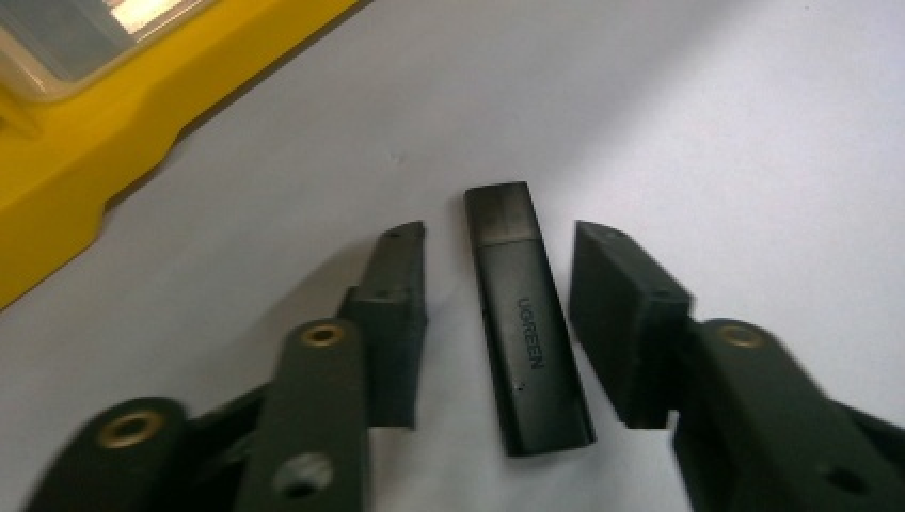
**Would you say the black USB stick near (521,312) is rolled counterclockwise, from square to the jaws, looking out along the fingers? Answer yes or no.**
Yes.

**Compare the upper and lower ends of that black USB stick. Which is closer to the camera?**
The lower end.

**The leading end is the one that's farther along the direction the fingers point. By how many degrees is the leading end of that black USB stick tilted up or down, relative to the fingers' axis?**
51 degrees up.

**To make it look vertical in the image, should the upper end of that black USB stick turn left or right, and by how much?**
Turn it 13 degrees right.

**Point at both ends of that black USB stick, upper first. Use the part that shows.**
(491,184) and (553,451)

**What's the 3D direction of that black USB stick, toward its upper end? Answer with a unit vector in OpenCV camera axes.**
x=-0.17, y=-0.92, z=0.36

